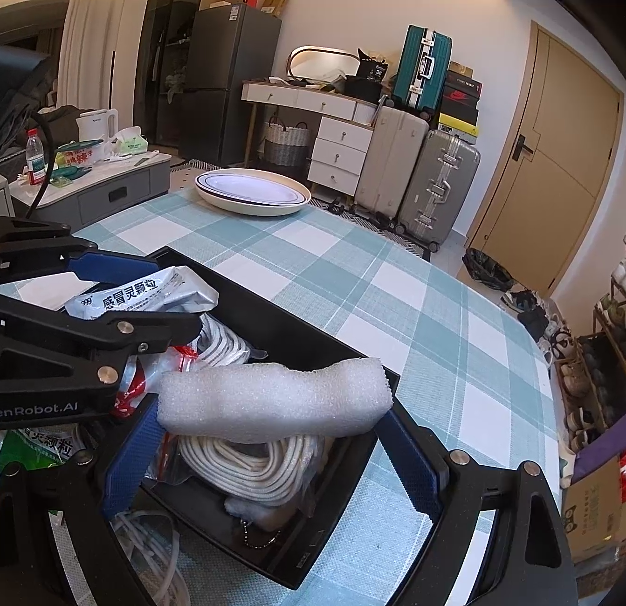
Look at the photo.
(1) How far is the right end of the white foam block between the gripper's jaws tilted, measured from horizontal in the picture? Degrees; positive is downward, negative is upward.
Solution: -1
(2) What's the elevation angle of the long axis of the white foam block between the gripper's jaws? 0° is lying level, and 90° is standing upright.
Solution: 11 degrees
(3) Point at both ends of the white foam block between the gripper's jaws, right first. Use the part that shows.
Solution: (392, 397) and (158, 401)
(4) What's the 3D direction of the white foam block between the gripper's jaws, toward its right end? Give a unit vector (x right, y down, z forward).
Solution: x=0.99, y=-0.02, z=0.13
